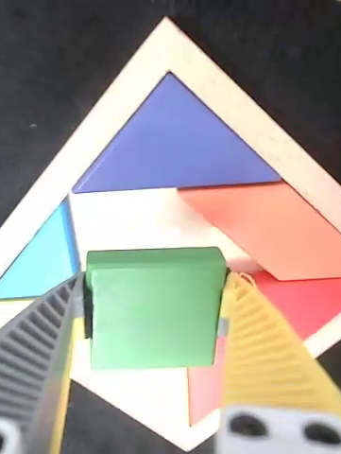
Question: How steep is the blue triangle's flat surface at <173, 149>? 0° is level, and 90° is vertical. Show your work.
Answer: Normal (right, down, forward): (0.06, 0.41, -0.91)
Up: (0.07, 0.42, -0.91)
Result: 1 degree

